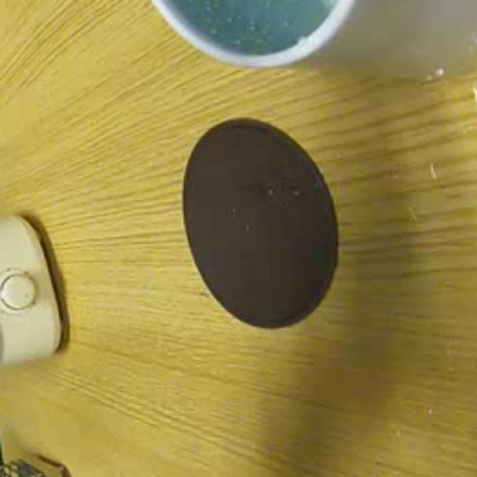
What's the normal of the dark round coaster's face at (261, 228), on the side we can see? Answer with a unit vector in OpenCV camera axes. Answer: x=-0.69, y=0.12, z=-0.71
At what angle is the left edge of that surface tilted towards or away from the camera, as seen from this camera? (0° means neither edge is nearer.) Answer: away from the camera by 42°
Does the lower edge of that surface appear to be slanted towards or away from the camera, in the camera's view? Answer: away from the camera
